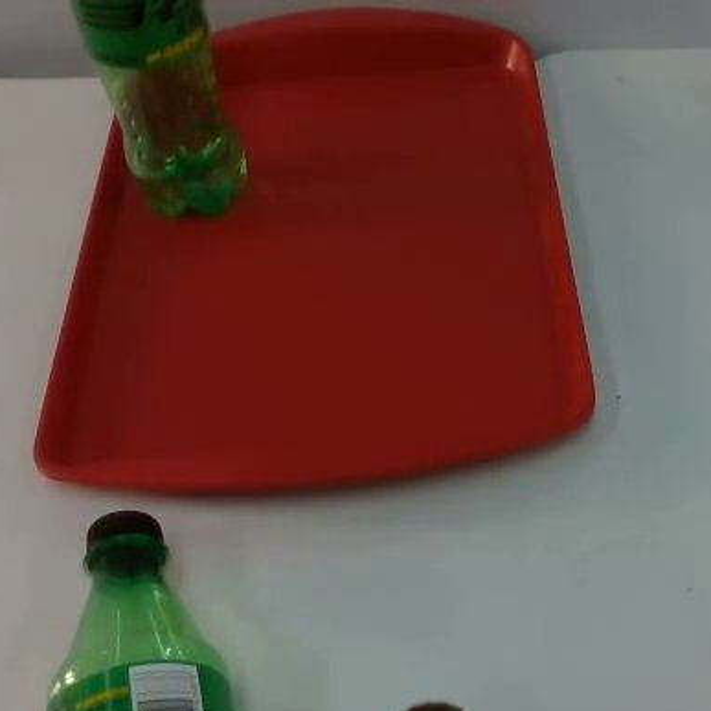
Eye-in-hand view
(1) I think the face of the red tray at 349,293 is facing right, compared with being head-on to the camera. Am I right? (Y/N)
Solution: N
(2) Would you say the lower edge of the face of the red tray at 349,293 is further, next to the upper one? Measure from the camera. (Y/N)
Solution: N
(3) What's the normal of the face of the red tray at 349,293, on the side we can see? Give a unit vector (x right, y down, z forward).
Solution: x=-0.15, y=-0.72, z=-0.68
